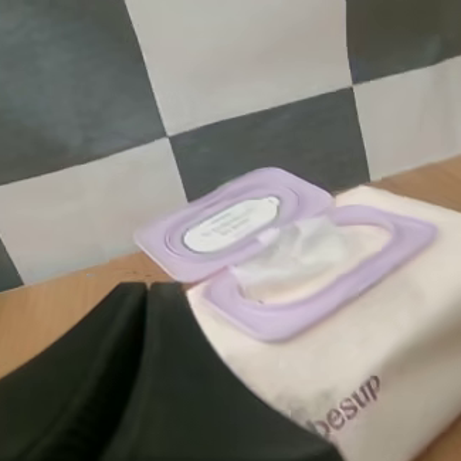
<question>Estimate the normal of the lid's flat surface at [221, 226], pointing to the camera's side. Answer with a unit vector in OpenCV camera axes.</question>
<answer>[-0.20, -0.80, -0.57]</answer>
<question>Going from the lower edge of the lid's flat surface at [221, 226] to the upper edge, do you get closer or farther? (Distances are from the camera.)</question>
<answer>Farther.</answer>
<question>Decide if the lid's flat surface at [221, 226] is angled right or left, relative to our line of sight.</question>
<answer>Left.</answer>
